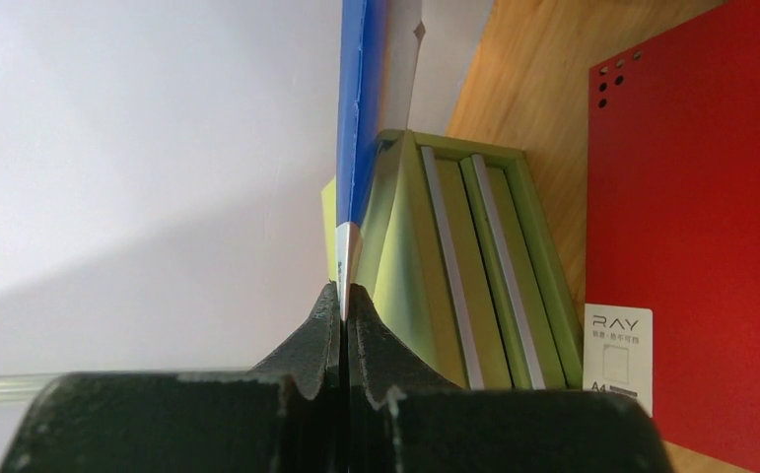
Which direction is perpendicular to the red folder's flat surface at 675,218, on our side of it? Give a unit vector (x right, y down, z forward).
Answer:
x=-0.89, y=-0.09, z=-0.44
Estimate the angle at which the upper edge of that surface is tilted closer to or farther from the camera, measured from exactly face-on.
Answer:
Farther by 8 degrees.
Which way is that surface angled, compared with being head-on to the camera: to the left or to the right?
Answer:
Left.
